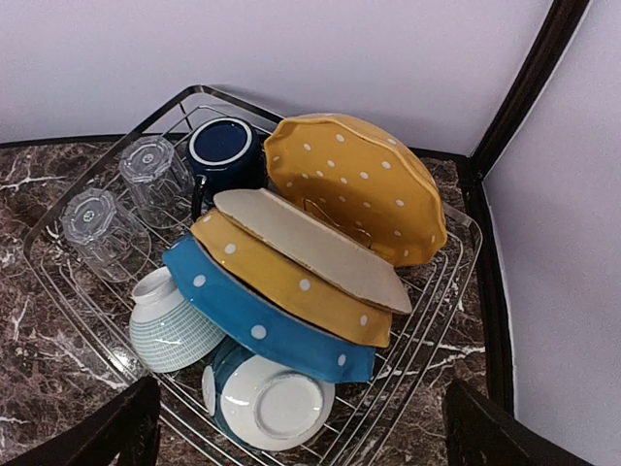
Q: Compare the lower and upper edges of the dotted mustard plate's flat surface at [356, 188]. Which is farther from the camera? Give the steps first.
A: Normal (right, down, forward): x=-0.55, y=0.73, z=-0.40
Result: lower
